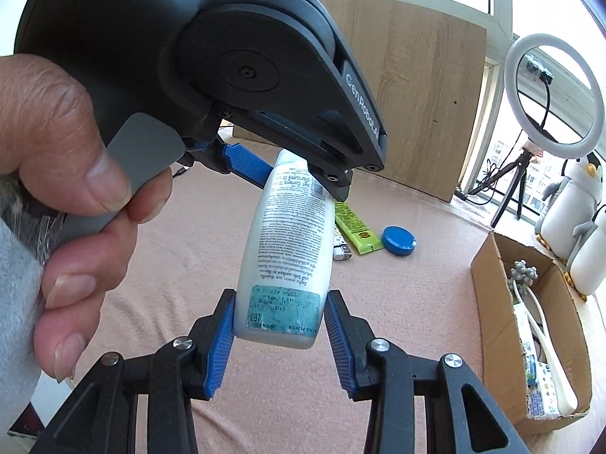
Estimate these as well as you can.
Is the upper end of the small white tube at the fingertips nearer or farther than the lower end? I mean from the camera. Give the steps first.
Ends: upper (296, 152); lower (279, 346)
Axis, lower to upper (right, down, forward): x=0.04, y=-0.82, z=0.57
Result: farther
